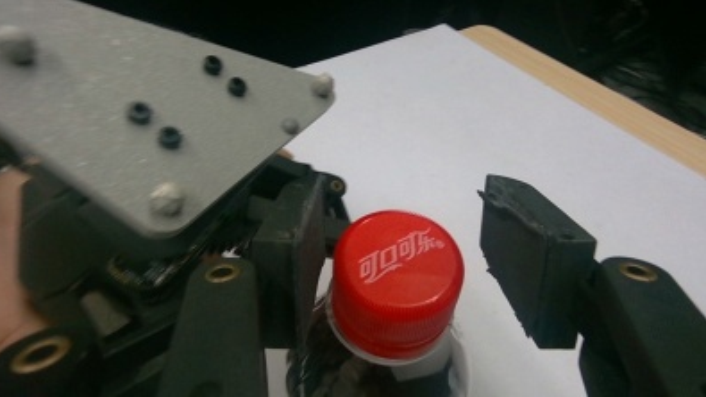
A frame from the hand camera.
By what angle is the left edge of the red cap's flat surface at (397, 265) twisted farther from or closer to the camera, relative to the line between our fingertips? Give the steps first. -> Normal (right, down, forward): x=0.07, y=-0.69, z=-0.72
Line between the fingertips: x=1.00, y=0.01, z=-0.04
Result: Closer to the camera by 5 deg.
